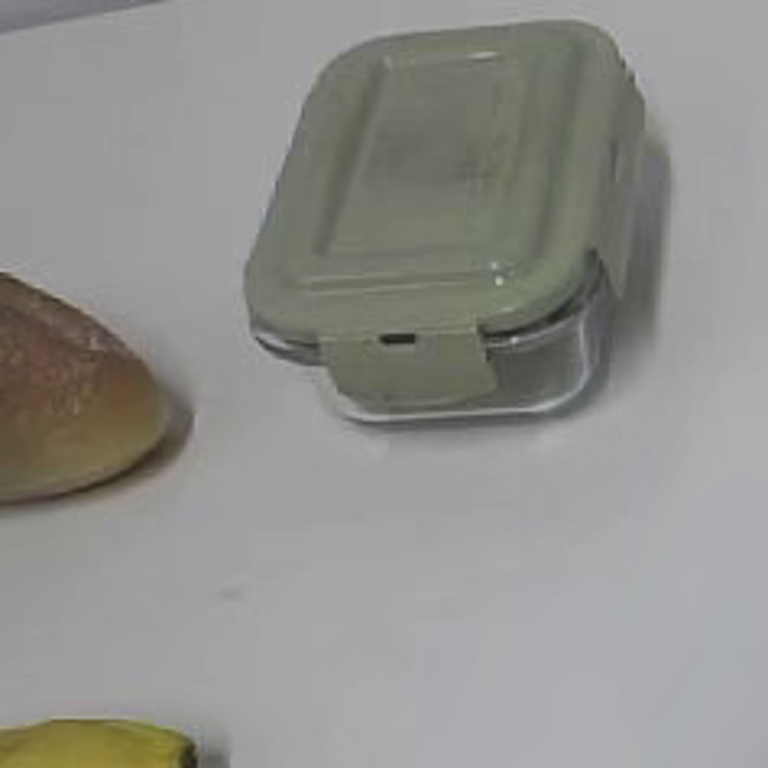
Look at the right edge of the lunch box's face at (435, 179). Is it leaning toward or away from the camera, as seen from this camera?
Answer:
Toward the camera
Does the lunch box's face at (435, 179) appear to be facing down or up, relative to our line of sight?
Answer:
Up
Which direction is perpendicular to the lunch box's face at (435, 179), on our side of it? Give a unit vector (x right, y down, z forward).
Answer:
[-0.28, -0.70, -0.65]
